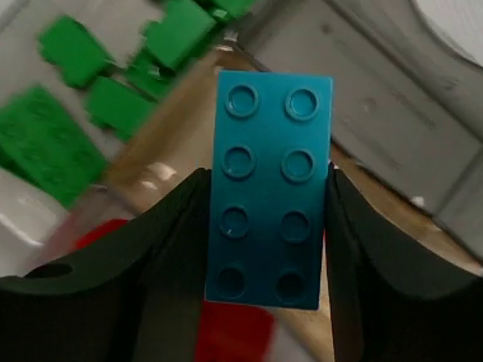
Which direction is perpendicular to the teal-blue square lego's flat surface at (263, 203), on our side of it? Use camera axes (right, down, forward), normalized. (-0.13, 0.04, -0.99)
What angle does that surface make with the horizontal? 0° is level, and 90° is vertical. 9 deg
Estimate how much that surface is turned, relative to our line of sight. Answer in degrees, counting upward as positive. -5
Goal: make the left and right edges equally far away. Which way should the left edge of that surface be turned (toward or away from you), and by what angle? turn it 5 deg toward me
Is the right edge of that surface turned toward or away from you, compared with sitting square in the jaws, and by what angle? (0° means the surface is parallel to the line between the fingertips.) 2 deg toward me
